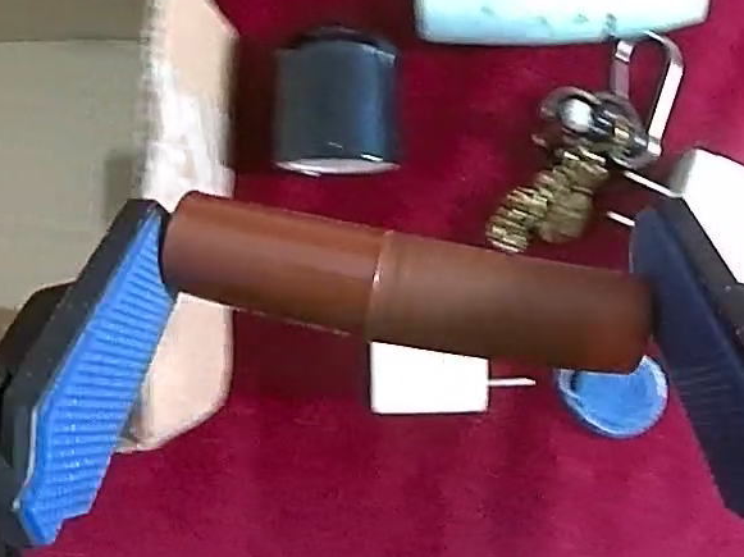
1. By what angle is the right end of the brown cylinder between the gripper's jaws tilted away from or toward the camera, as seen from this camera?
toward the camera by 3 degrees
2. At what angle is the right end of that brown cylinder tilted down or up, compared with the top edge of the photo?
down by 10 degrees
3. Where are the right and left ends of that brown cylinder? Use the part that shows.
x=654, y=329 and x=163, y=239
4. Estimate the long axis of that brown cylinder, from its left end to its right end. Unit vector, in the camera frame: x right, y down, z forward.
(0.98, 0.19, -0.10)
